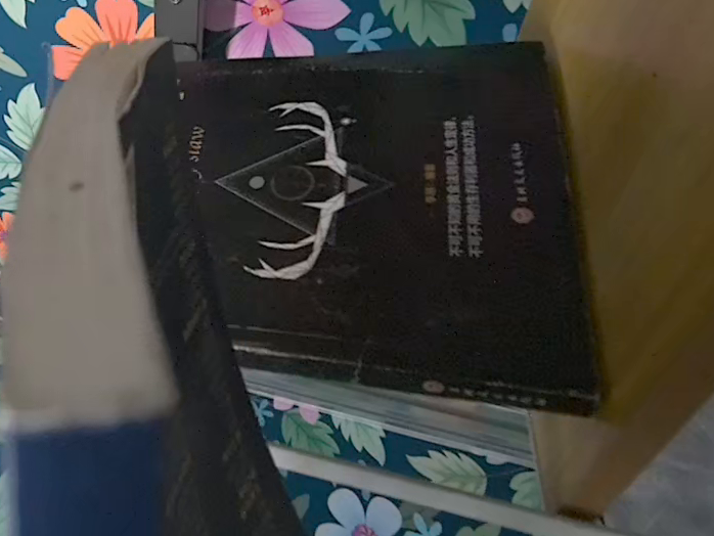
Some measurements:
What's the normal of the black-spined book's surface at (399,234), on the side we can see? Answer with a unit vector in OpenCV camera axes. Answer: [-0.04, -0.57, -0.82]
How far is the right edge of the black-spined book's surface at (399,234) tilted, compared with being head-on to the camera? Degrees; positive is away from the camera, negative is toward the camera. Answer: -1
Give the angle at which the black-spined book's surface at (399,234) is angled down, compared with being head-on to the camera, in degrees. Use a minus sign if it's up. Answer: -37
